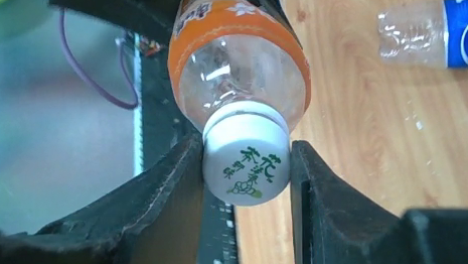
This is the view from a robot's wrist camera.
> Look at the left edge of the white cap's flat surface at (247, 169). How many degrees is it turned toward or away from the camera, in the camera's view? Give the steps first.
Normal (right, down, forward): x=-0.09, y=0.40, z=-0.91
Result: Away from the camera by 4°
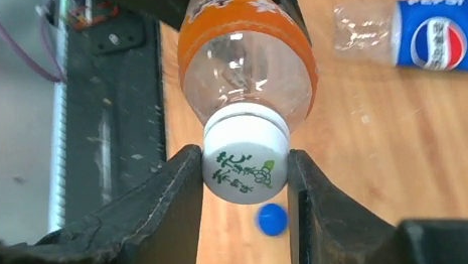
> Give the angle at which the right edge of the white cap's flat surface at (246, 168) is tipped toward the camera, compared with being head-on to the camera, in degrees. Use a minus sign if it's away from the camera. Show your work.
Normal (right, down, forward): x=-0.04, y=0.51, z=-0.86
Result: 1
